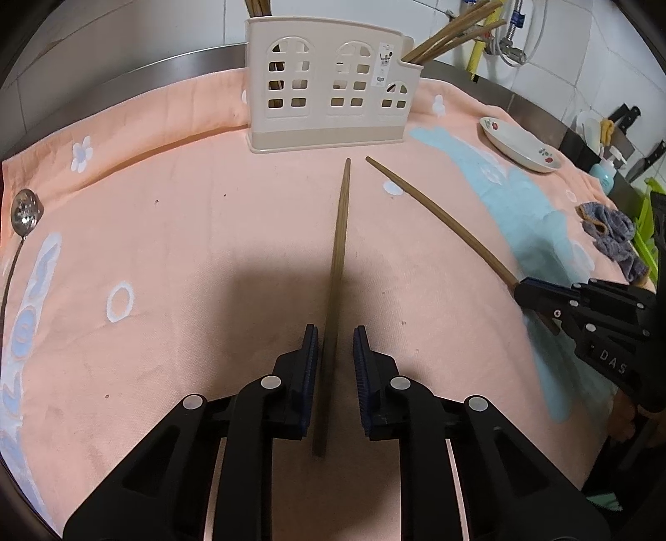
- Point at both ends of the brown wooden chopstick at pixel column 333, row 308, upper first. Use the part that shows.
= column 347, row 158 and column 318, row 456
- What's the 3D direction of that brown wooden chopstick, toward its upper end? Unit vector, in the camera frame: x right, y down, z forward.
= [0.09, -0.79, 0.61]
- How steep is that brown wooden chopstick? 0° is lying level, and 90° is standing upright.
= 0°
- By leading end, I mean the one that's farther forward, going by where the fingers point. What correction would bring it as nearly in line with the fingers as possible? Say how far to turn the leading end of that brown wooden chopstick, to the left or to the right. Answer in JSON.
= {"turn": "left", "degrees": 6}
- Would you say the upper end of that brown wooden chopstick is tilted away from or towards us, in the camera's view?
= away
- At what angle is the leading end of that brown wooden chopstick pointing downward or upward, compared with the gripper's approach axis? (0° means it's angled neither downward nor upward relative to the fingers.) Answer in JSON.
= {"direction": "up", "degrees": 37}
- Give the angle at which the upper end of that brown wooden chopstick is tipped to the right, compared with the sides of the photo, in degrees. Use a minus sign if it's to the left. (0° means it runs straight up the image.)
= 6
